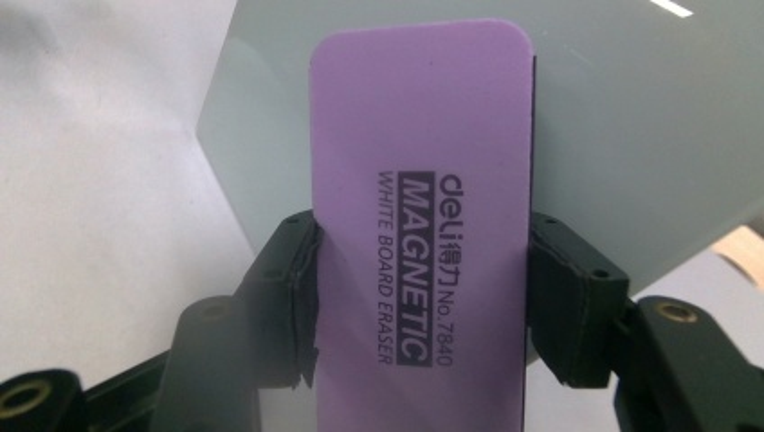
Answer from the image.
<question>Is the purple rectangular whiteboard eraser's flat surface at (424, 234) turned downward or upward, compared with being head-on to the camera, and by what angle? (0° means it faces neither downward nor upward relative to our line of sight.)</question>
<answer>Down by 5°.</answer>
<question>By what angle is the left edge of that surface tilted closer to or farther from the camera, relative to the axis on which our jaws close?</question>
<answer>Farther by 13°.</answer>
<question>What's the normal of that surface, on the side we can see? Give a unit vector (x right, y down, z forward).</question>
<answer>[-0.22, 0.03, -0.98]</answer>
